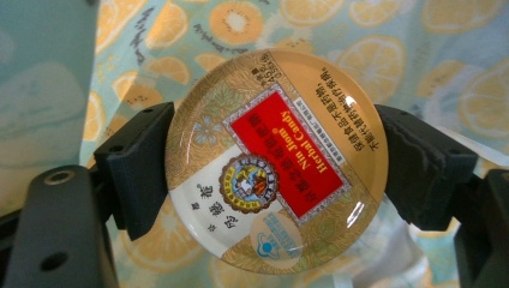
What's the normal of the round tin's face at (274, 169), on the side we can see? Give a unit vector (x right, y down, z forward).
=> x=0.06, y=-0.03, z=-1.00
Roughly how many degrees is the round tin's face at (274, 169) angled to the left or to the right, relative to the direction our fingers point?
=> 4° to the right
